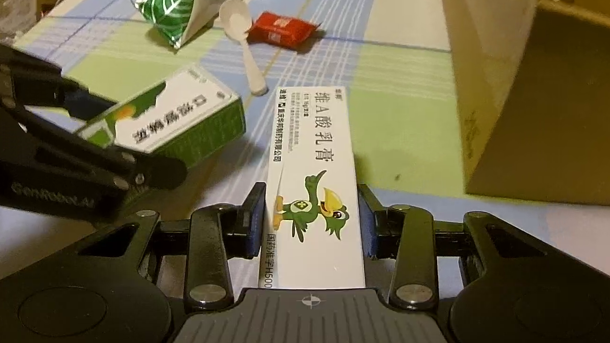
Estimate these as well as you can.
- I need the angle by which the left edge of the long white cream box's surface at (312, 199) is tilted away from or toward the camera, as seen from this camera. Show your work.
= Normal (right, down, forward): (-0.04, -0.60, -0.80)
Result: away by 2°
